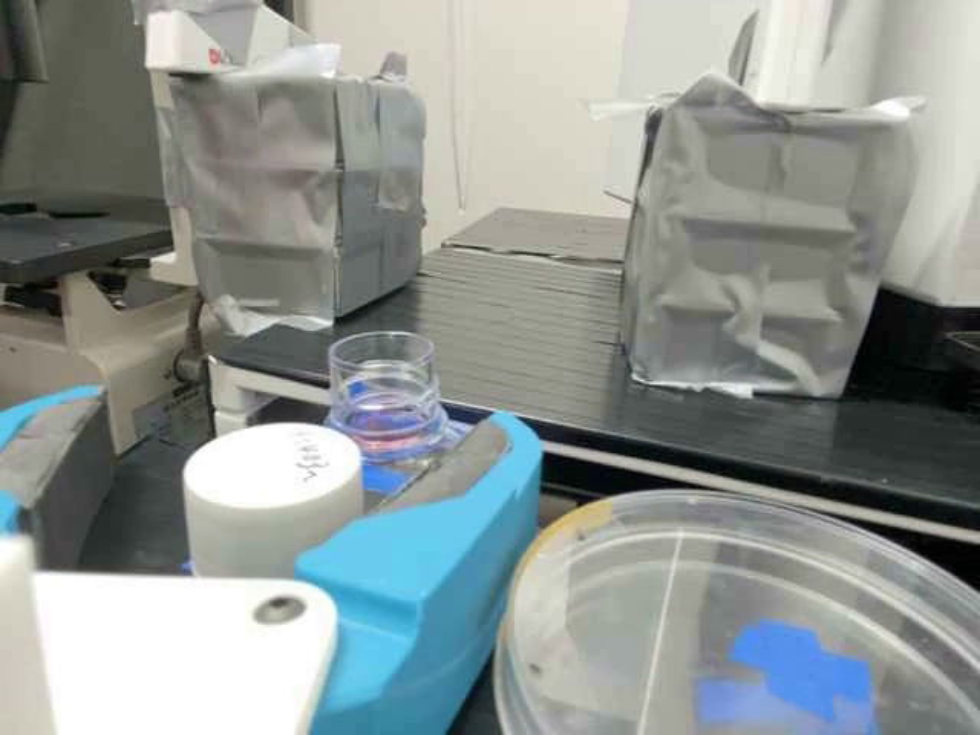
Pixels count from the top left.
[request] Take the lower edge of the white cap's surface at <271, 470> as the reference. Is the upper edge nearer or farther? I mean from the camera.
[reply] farther
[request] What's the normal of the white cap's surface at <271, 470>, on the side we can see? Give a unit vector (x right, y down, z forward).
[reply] [0.07, -0.91, -0.41]
